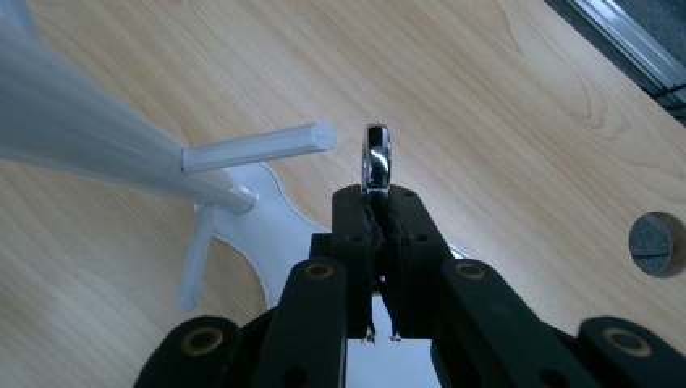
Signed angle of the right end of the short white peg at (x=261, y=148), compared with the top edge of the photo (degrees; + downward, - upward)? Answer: -10
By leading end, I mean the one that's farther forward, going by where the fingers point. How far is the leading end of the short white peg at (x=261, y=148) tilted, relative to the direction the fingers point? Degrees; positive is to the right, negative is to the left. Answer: -63
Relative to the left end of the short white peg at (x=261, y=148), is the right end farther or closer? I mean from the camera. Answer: Closer
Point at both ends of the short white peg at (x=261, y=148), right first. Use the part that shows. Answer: (x=335, y=135) and (x=180, y=162)
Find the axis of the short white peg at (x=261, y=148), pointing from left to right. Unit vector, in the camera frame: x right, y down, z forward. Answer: (0.88, -0.07, -0.48)
